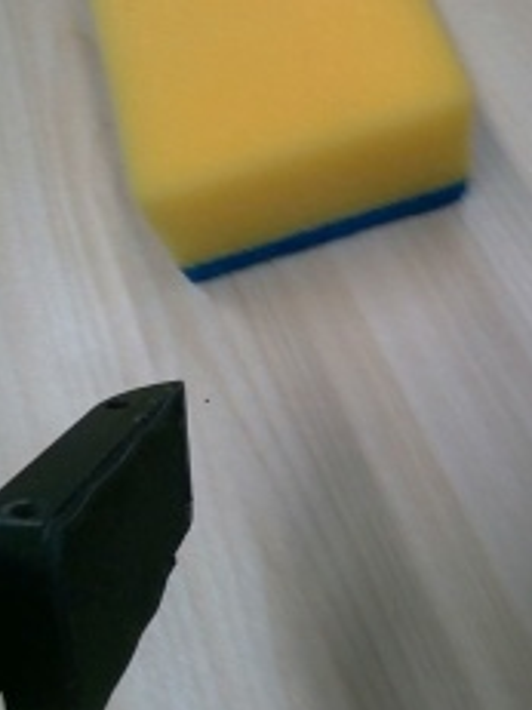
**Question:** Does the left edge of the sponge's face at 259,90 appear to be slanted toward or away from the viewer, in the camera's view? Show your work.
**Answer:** Normal (right, down, forward): x=-0.22, y=-0.31, z=-0.92
Result: Away

